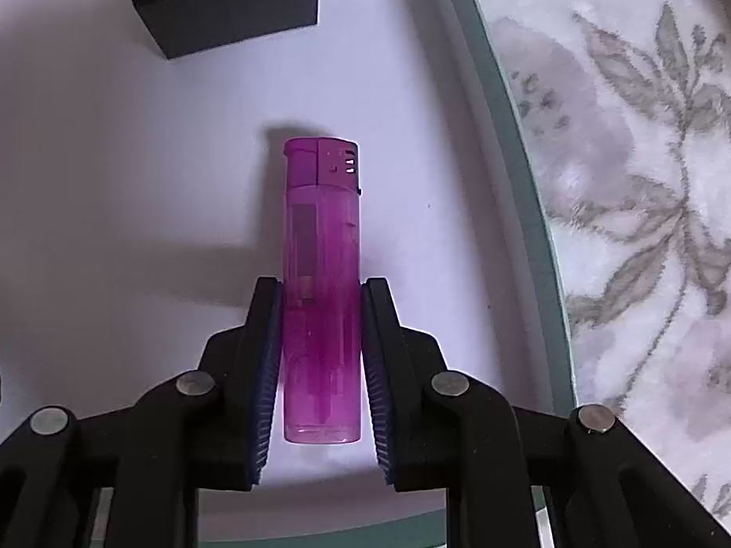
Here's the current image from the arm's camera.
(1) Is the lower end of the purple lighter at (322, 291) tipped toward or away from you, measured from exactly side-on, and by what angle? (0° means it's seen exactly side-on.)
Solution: toward by 5 degrees
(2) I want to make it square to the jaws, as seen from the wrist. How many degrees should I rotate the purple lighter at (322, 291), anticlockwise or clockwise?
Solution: turn it anticlockwise by 1 degree
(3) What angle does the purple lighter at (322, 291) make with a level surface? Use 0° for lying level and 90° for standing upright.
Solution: 8 degrees
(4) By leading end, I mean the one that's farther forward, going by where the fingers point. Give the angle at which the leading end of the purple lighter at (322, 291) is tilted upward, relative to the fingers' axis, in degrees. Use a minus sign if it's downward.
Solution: 56
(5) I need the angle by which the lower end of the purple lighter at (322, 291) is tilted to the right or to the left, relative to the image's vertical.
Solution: left by 1 degree
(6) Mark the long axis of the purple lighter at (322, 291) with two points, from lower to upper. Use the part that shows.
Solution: (320, 443) and (324, 137)
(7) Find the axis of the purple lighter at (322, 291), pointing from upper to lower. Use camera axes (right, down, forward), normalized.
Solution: [0.01, 0.99, -0.11]
